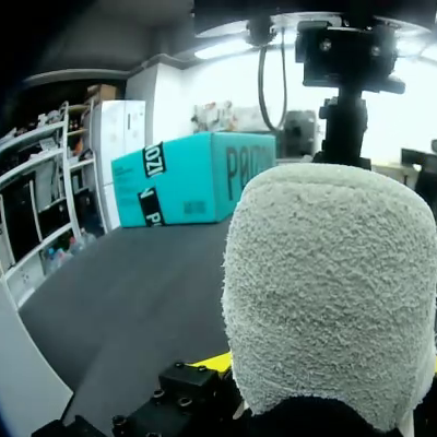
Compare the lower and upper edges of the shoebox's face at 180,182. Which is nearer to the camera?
Upper
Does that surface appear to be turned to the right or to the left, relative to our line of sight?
Left
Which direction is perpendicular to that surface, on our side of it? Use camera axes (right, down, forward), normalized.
(-0.43, 0.32, -0.84)
